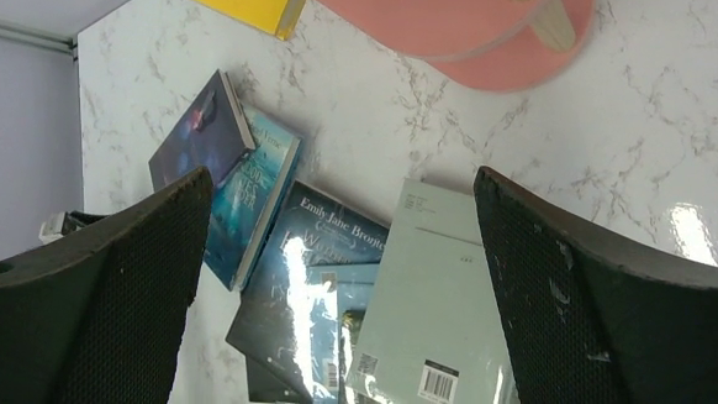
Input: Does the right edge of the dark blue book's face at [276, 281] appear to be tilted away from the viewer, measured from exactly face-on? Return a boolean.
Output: False
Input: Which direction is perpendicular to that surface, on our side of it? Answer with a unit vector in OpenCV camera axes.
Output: [-0.36, 0.00, -0.93]
